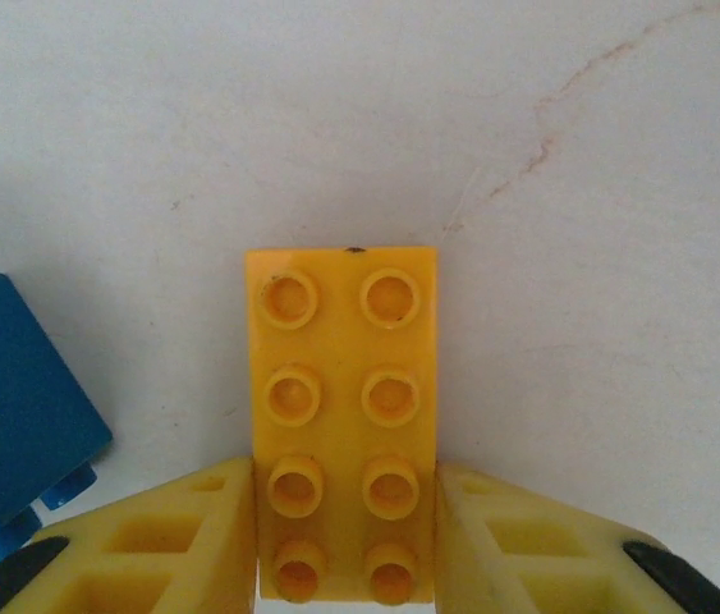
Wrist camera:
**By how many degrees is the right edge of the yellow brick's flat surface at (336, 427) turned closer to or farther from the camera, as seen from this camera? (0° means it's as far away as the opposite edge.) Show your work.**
Normal (right, down, forward): x=-0.01, y=0.14, z=-0.99
Result: Closer to the camera by 3 degrees

